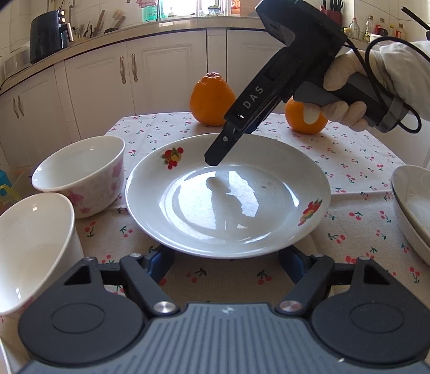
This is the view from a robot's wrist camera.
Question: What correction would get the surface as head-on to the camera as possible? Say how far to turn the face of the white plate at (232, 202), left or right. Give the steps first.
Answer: Normal (right, down, forward): [-0.05, -0.78, -0.62]
Result: 0 degrees

